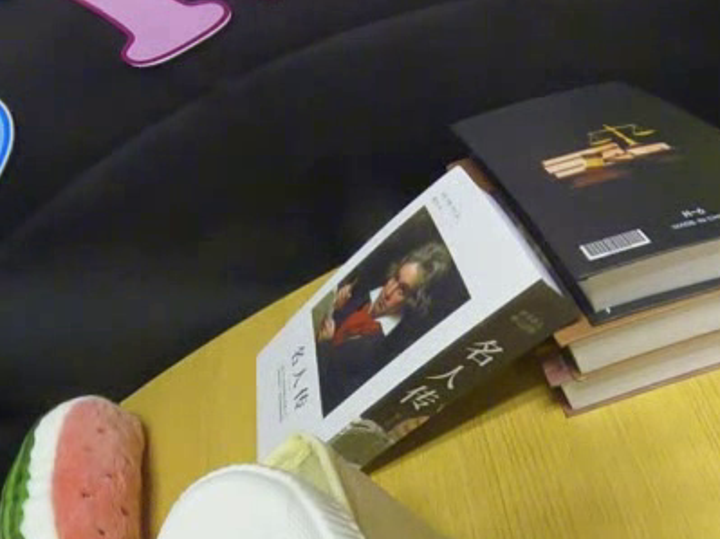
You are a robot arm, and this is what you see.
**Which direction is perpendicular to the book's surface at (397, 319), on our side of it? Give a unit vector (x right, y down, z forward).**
(-0.78, -0.47, -0.42)

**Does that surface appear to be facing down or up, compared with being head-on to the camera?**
up

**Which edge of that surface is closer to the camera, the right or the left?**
right

